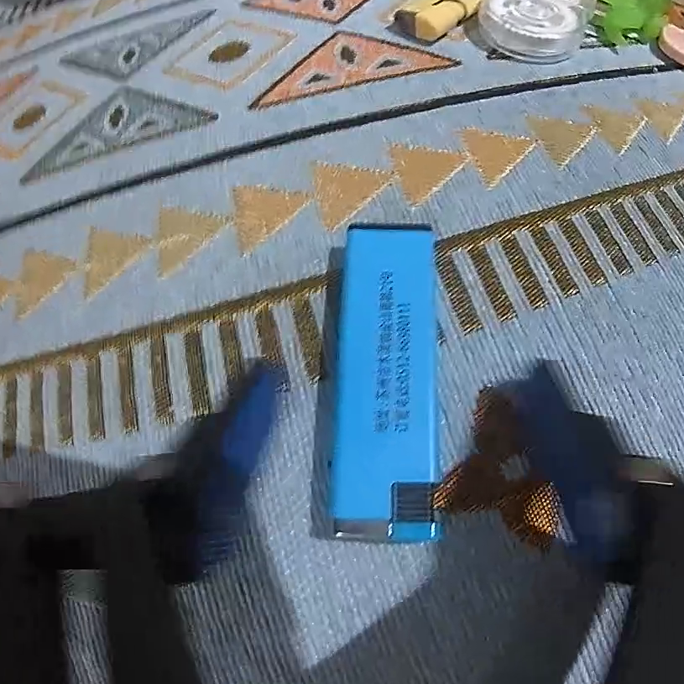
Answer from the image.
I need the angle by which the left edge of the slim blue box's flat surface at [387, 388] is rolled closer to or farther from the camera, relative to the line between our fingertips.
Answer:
closer to the camera by 1°
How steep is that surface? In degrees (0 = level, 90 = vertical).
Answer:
1°
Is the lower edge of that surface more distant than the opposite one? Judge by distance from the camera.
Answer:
no
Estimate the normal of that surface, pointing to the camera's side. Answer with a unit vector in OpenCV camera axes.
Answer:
[-0.06, -0.39, -0.92]
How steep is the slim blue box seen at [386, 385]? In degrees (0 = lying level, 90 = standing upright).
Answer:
0°
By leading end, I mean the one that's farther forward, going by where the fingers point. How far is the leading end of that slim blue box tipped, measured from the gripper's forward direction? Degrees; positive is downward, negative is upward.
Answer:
-40
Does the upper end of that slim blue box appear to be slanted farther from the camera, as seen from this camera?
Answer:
yes
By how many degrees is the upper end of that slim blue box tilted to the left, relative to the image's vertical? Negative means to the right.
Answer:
2
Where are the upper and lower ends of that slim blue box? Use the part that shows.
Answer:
[382, 226] and [390, 542]
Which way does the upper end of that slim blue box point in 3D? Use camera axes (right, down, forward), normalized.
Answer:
[0.02, -0.92, 0.39]
